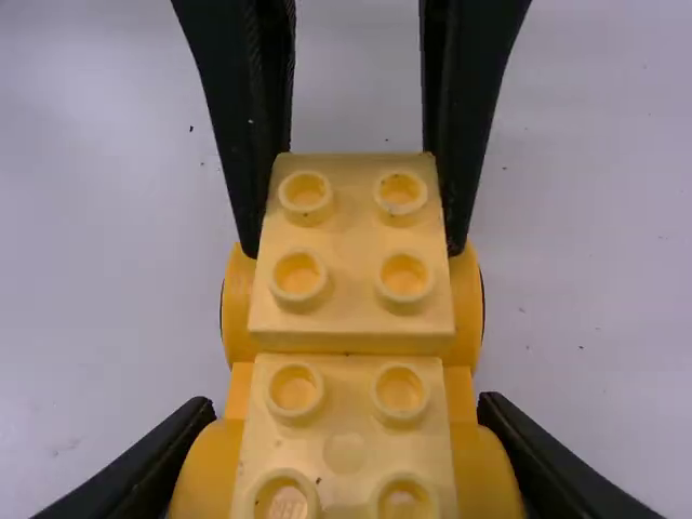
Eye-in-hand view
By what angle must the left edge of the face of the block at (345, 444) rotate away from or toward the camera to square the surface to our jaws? Turn it 1 degree toward the camera
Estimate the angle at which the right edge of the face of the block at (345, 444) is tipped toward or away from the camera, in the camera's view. 2 degrees toward
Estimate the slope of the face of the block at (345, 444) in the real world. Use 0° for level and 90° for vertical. 1 degree
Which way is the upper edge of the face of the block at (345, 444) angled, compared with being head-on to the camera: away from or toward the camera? Away
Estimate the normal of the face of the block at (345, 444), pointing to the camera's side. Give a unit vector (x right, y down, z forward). x=-0.04, y=-0.58, z=-0.81
